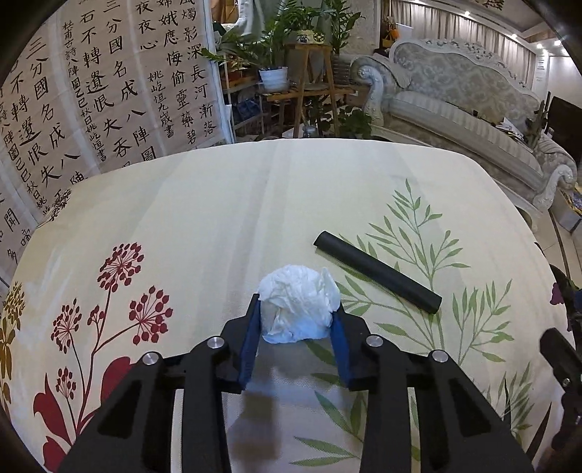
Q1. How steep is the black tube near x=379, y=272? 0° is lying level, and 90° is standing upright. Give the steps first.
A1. Ends: left x=317, y=235; right x=439, y=309
Axis, right to left (right, down, forward): (-0.77, -0.47, 0.43)
Up: (-0.05, -0.65, -0.76)
Result: 1°

